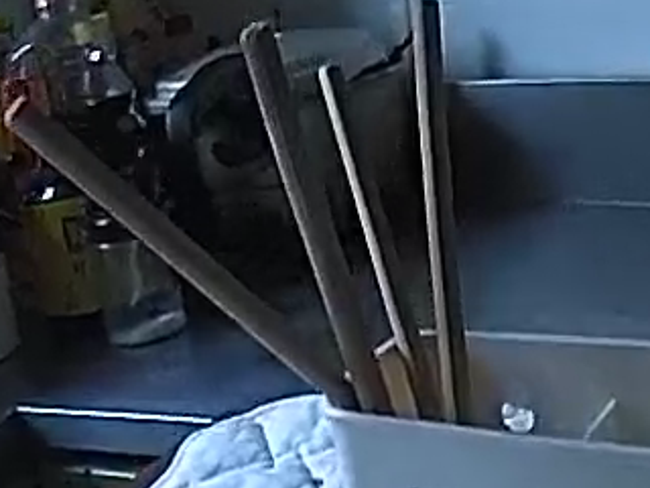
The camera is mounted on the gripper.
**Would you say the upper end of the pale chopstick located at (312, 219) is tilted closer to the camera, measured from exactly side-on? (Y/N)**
Y

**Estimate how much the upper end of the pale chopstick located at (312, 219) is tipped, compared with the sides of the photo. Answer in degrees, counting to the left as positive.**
18

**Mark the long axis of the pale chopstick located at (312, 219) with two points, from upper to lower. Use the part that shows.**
(250, 24) and (377, 413)

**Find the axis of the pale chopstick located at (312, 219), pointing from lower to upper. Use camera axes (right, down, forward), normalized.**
[-0.31, -0.90, -0.29]

